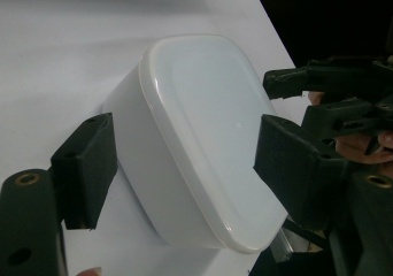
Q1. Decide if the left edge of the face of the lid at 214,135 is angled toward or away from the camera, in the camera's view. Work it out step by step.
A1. Normal (right, down, forward): (0.70, -0.29, -0.66)
Result: Toward

